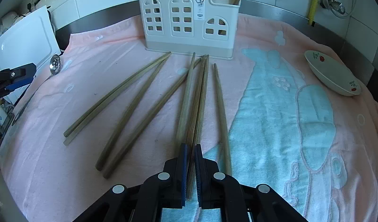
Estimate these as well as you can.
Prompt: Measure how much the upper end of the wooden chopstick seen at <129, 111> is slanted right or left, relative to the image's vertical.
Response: 32° right

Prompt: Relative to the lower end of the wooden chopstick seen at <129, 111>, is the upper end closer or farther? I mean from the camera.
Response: Farther

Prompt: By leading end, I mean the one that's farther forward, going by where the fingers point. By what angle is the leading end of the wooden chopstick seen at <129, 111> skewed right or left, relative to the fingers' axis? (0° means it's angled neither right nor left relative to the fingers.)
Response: 16° right

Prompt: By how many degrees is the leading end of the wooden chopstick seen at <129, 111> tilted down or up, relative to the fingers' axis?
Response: 34° up

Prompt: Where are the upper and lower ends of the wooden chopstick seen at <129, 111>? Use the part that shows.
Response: <168, 55> and <97, 170>

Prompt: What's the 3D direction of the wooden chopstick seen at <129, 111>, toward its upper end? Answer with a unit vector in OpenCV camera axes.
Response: x=0.24, y=-0.73, z=0.64

